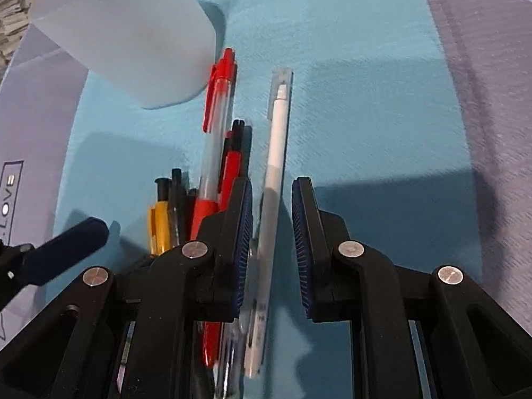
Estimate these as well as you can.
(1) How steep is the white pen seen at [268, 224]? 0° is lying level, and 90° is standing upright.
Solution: 1°
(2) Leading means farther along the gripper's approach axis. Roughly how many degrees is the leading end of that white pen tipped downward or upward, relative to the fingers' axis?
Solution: upward by 48°
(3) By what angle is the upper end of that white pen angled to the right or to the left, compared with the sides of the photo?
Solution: to the right by 6°
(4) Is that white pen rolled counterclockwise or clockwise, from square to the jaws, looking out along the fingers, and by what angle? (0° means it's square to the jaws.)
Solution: clockwise by 7°
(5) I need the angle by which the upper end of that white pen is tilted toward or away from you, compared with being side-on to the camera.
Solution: away from me by 8°
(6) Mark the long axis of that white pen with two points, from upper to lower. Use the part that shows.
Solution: [283, 67] and [253, 377]
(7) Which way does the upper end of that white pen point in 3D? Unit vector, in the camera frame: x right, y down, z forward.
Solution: x=0.10, y=-0.98, z=0.18
